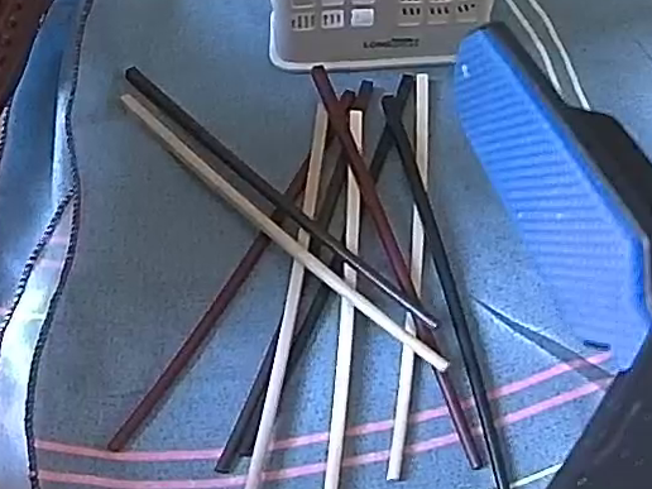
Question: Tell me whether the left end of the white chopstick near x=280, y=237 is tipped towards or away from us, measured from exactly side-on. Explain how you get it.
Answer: Ends: left x=119, y=93; right x=447, y=369
Axis, right to left (right, down, forward): [-0.69, -0.59, 0.42]
Result: Away.

